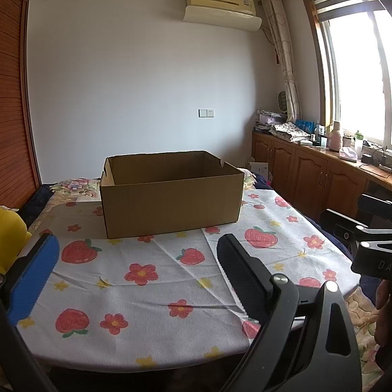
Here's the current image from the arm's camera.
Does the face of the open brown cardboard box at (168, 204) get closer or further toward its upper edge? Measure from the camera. Closer.
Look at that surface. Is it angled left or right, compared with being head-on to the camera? Right.
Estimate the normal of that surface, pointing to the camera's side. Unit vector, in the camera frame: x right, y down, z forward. x=0.34, y=0.44, z=-0.83
